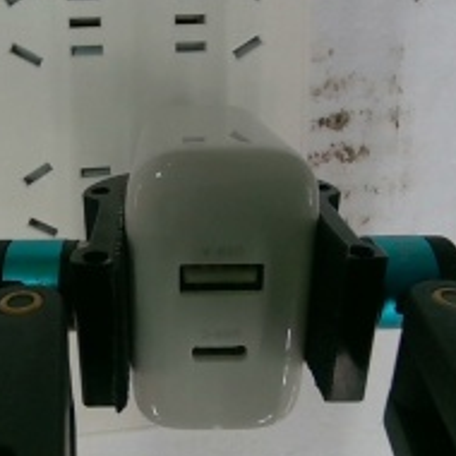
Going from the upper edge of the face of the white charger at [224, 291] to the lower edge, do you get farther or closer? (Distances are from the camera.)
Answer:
Farther
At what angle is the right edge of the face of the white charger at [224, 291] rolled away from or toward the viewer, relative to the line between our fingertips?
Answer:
0°
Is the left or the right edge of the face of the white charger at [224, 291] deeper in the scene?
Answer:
The right edge
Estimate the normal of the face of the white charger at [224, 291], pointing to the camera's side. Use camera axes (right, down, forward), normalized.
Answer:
[0.14, 0.31, -0.94]
